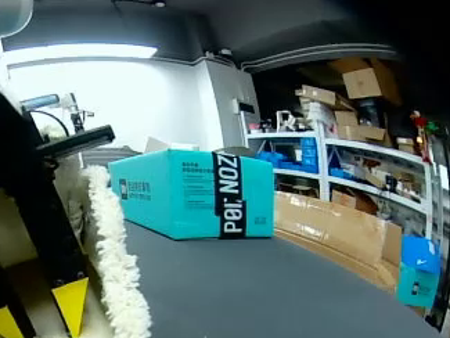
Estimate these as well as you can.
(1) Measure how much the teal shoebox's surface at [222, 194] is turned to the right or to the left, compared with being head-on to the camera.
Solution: 36 degrees right
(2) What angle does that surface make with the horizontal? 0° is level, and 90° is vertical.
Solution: 88 degrees
